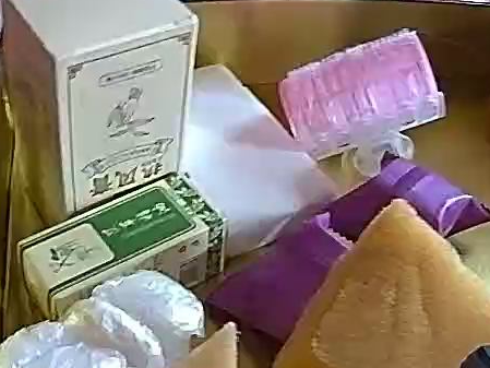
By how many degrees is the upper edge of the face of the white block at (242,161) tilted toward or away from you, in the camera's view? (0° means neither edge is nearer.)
away from me by 44 degrees
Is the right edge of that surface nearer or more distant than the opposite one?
more distant
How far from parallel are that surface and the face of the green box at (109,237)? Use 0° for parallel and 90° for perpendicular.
4 degrees
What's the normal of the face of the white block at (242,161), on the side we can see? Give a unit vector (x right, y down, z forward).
x=0.13, y=-0.66, z=-0.74
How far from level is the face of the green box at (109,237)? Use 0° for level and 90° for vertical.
2 degrees
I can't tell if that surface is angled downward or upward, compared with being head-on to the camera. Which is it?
upward
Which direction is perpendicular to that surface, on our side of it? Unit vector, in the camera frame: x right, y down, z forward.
x=0.11, y=-0.71, z=-0.70
